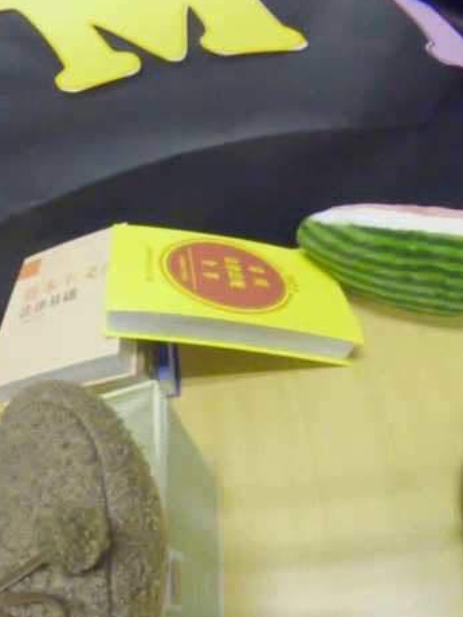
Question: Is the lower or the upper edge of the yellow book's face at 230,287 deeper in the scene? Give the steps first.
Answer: Normal (right, down, forward): x=0.28, y=-0.73, z=-0.62
Result: Upper.

